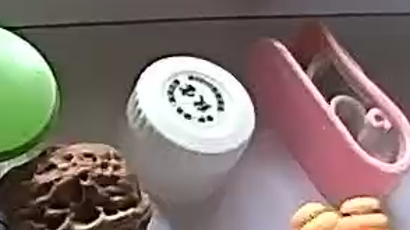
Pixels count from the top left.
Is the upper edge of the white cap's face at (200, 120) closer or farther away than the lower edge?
Farther away
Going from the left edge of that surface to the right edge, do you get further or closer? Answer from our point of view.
Further
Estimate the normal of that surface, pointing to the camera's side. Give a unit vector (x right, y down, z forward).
[0.33, -0.60, -0.73]
